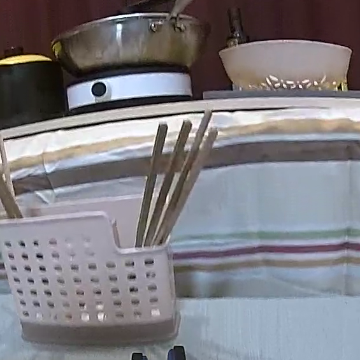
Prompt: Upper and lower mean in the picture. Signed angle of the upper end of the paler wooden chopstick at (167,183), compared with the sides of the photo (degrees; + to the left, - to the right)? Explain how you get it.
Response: Ends: upper (189,120); lower (145,246)
Result: -19

